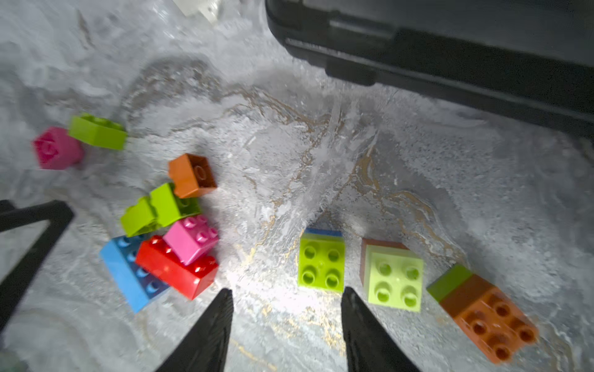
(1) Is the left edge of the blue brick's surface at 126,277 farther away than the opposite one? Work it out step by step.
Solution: Normal (right, down, forward): [-0.14, 0.02, -0.99]
Result: Yes.
